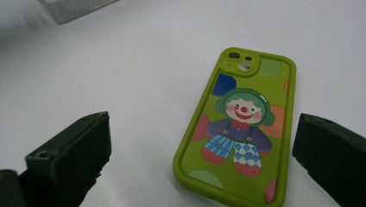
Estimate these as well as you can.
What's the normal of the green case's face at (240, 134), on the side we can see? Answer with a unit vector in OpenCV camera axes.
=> [-0.08, -0.61, -0.79]
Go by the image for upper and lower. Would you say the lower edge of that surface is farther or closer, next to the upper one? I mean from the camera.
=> closer
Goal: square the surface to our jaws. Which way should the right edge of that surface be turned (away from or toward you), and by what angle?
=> turn it 5 deg away from me
